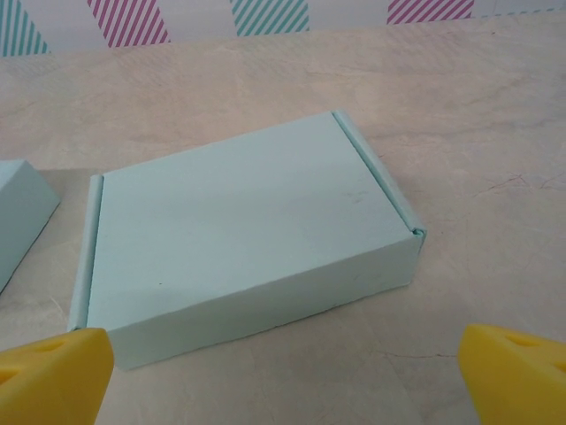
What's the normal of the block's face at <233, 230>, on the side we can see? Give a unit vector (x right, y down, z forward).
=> [-0.13, -0.64, -0.76]
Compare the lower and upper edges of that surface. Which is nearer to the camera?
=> lower
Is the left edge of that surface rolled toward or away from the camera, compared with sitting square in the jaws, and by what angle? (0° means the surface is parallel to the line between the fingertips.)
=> 7° away
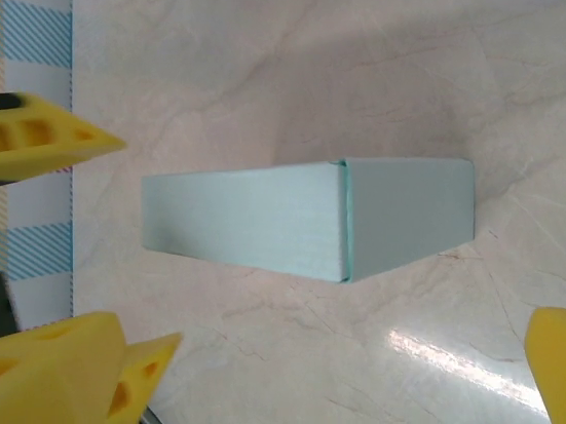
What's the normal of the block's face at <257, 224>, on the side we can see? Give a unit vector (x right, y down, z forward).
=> [-0.73, 0.09, -0.68]
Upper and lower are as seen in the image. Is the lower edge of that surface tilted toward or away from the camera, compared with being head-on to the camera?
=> away
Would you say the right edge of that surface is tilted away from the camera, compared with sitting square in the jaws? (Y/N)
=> N
